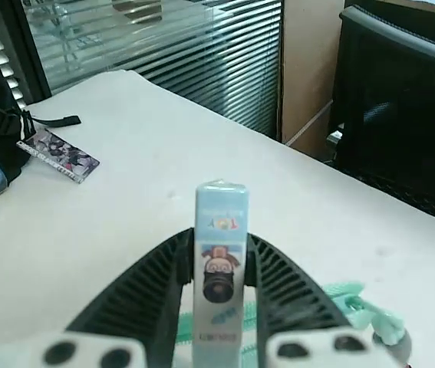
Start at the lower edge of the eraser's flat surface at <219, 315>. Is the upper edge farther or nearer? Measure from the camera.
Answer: Nearer.
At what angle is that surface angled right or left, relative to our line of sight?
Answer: 1° left.
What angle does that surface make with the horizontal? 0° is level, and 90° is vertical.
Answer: 58°.
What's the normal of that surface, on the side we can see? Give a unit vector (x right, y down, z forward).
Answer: (-0.02, 0.18, -0.98)
